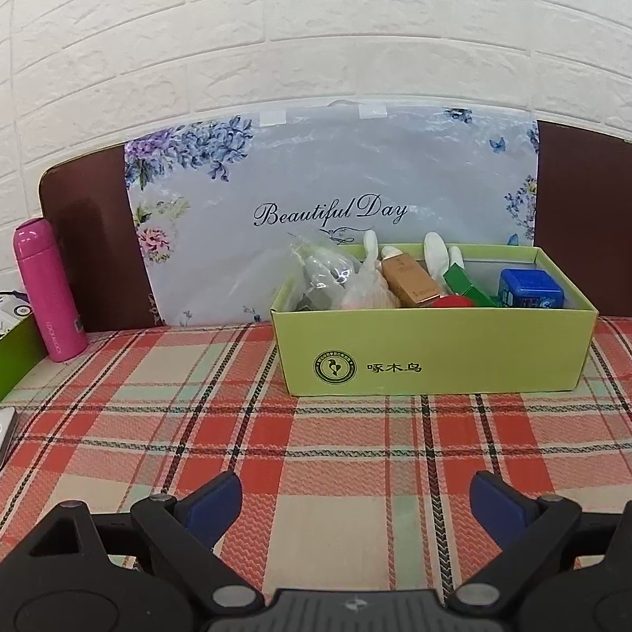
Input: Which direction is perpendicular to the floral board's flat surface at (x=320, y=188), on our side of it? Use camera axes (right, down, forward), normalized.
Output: [-0.10, 0.44, -0.89]
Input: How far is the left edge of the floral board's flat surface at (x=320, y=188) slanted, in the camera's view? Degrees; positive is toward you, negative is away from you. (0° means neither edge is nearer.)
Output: -6
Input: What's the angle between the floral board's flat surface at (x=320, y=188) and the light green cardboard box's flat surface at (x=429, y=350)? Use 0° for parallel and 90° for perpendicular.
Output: 4°.
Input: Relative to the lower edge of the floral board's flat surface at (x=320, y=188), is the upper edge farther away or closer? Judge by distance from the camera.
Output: Closer.
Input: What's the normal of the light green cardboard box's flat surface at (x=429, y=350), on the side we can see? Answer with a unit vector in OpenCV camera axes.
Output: [-0.12, 0.50, -0.86]
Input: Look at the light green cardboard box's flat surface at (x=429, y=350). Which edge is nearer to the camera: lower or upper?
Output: Upper.
